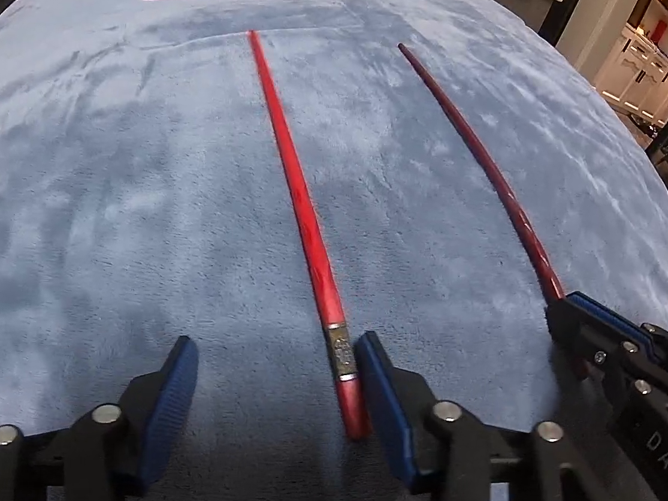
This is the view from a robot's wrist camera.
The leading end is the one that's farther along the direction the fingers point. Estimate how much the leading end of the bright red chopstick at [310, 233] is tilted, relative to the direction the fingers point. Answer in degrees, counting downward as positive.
-44
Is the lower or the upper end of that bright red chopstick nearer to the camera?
lower
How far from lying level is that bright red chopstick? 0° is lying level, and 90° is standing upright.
0 degrees
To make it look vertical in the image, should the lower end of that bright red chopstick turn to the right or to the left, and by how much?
turn it left by 15 degrees
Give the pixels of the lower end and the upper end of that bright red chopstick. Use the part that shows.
[360, 439] and [251, 30]
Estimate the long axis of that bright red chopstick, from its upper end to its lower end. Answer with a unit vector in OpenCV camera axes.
(0.25, 0.86, -0.45)
